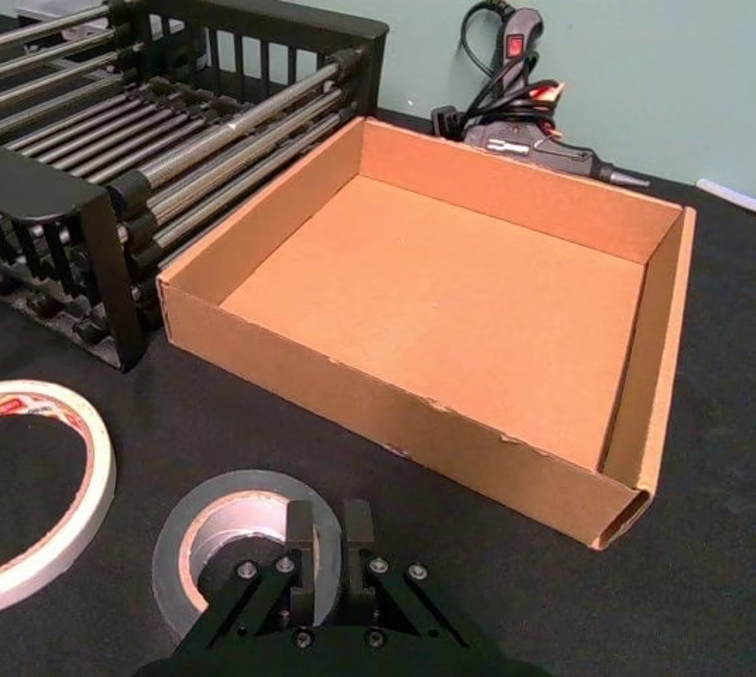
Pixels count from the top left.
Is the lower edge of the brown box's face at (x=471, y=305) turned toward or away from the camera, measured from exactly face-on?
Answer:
toward
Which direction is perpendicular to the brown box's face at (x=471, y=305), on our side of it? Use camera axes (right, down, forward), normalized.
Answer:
x=0.12, y=-0.71, z=-0.70
